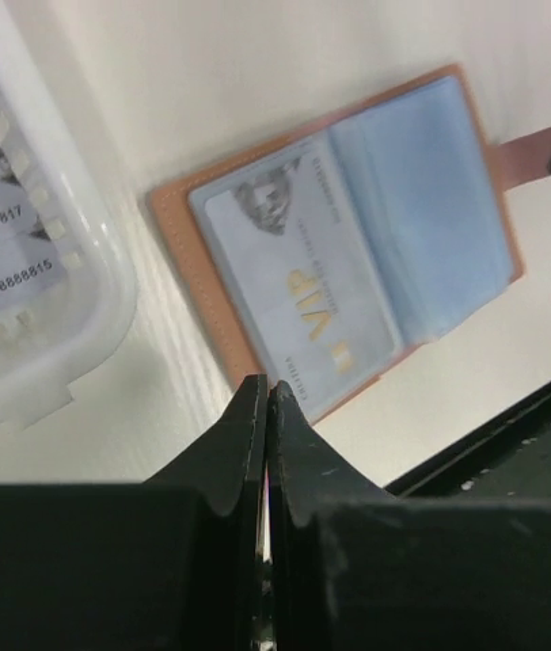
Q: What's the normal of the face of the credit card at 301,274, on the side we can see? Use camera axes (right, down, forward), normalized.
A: (0.50, 0.06, -0.86)
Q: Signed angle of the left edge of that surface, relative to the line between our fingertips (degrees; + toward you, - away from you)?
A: 30
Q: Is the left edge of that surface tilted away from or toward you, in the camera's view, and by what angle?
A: 33° toward me
